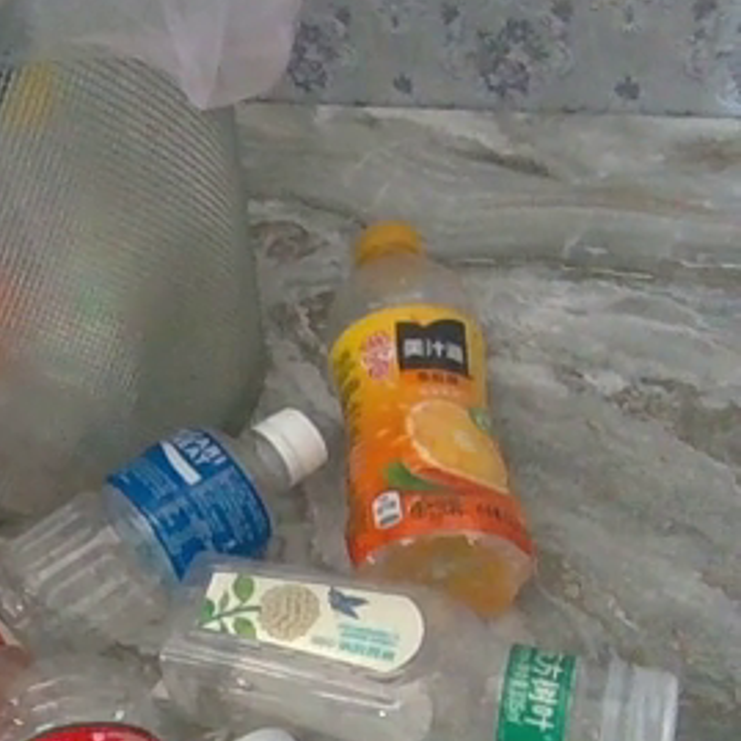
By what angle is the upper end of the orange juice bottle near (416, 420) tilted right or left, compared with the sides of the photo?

9° left

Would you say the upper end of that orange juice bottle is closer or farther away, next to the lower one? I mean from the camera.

farther away

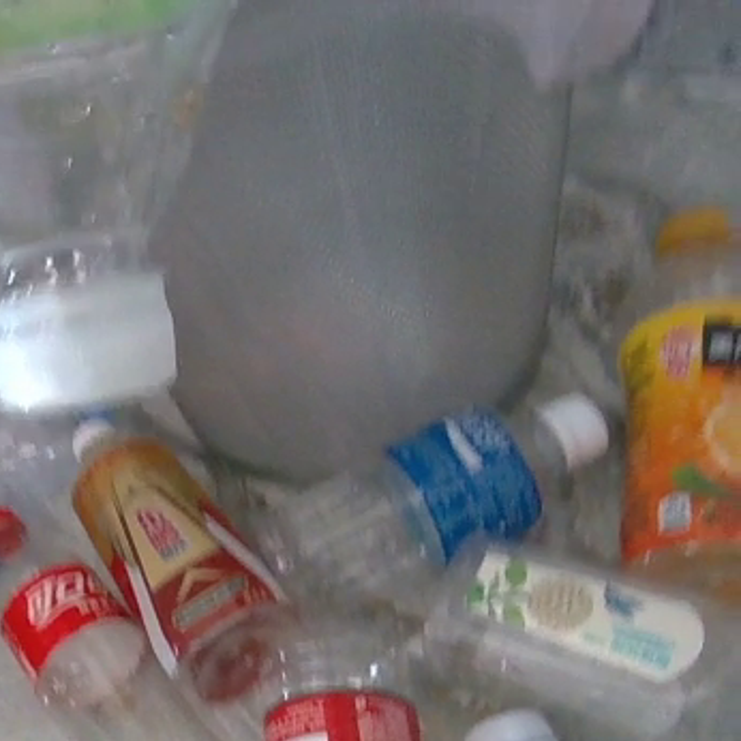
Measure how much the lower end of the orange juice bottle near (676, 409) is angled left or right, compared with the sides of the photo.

1° left

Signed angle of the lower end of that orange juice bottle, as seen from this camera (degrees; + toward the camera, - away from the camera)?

41

